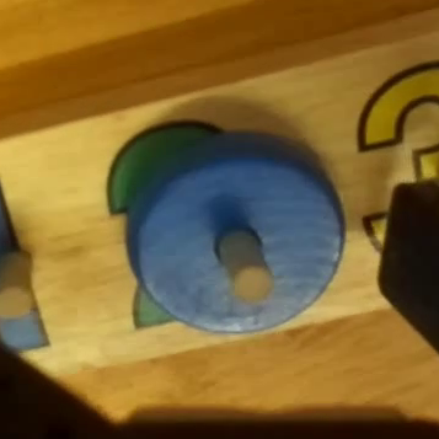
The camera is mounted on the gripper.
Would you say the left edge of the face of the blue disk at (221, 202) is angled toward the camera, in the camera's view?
Yes.
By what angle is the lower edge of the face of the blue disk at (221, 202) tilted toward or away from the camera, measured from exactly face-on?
Away by 28°.
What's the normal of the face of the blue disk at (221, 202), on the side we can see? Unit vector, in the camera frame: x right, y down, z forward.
[0.20, 0.48, -0.86]
